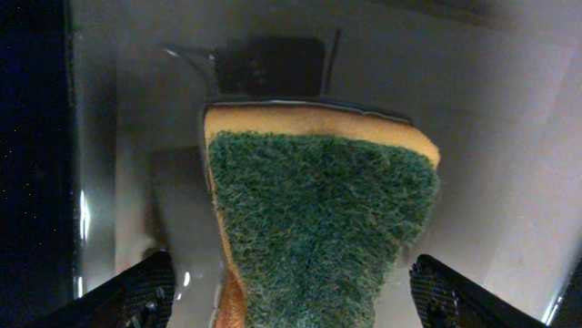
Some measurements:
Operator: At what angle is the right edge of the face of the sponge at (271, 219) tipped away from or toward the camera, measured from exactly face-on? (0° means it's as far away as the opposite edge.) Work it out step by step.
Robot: Normal (right, down, forward): x=0.07, y=0.28, z=-0.96
Result: 0 degrees
